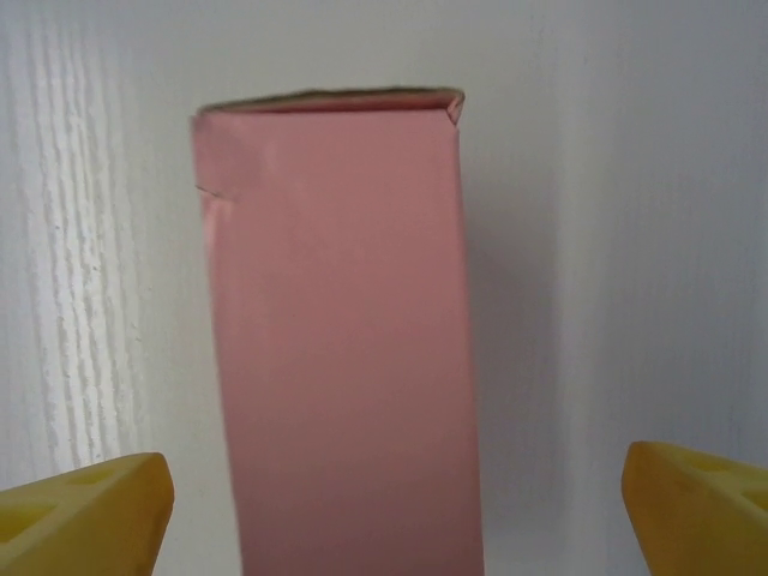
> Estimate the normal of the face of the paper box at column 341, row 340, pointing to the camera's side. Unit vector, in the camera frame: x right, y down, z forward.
(0.05, 0.11, -0.99)
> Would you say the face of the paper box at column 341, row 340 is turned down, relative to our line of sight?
yes
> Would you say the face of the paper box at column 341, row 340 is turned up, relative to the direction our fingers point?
yes
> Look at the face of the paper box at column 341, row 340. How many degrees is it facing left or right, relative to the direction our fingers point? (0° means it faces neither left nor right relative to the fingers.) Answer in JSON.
{"direction": "right", "degrees": 4}
